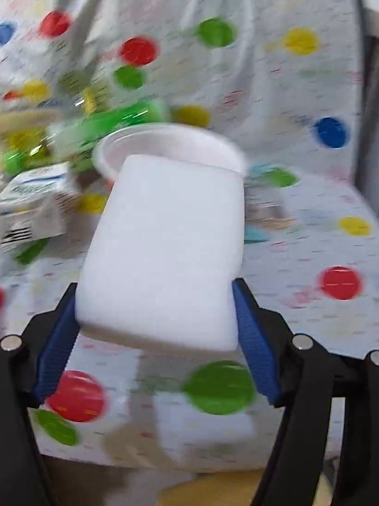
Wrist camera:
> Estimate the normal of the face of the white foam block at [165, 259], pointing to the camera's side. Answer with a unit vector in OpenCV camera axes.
[0.14, -0.56, -0.82]
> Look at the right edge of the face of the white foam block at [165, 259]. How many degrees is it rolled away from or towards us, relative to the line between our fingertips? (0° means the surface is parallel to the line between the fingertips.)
away by 2 degrees
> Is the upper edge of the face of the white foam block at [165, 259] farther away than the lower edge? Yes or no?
yes
